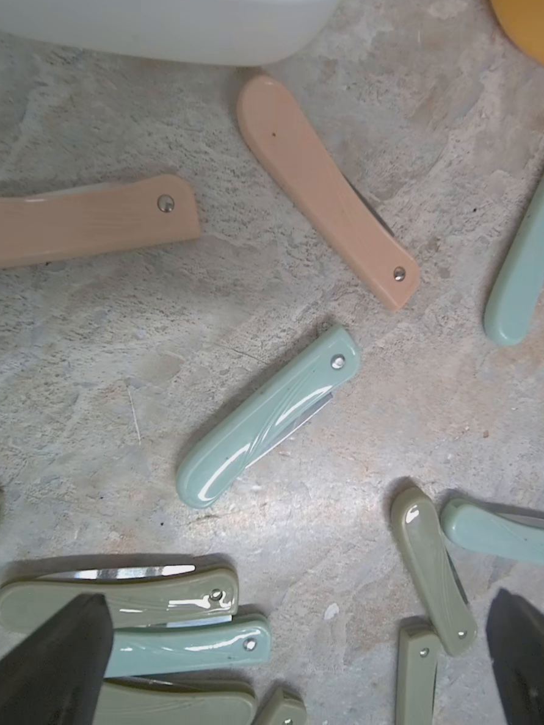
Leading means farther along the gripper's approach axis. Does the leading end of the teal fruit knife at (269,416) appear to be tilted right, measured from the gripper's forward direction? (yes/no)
yes
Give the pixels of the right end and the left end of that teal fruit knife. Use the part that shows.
(354,341) and (179,496)
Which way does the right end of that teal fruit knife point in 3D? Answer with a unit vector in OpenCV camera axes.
(0.77, -0.63, 0.05)
